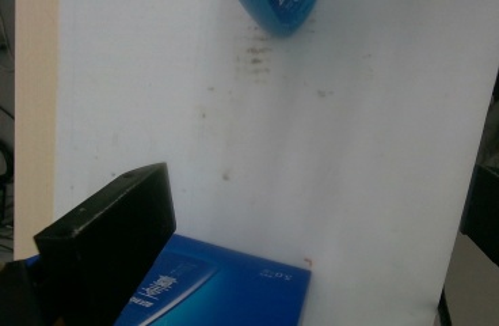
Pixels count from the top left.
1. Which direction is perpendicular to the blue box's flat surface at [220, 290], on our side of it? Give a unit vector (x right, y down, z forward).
(0.14, -0.97, -0.21)
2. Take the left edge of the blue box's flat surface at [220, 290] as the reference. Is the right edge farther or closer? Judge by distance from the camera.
Farther.
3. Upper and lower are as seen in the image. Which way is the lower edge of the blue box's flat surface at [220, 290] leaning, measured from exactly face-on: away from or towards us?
Towards.
